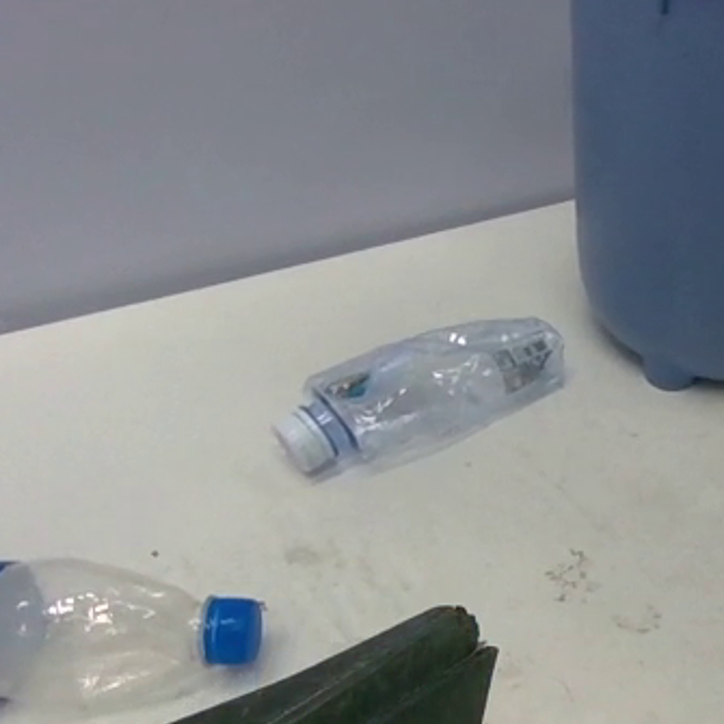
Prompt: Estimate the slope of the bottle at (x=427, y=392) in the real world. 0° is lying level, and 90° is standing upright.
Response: 2 deg

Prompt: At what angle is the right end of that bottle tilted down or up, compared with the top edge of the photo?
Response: up by 20 deg

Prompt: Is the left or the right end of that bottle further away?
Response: right

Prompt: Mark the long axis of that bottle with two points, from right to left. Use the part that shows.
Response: (x=562, y=343) and (x=281, y=447)

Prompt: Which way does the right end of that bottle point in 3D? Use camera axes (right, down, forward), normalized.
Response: [0.89, -0.35, 0.29]

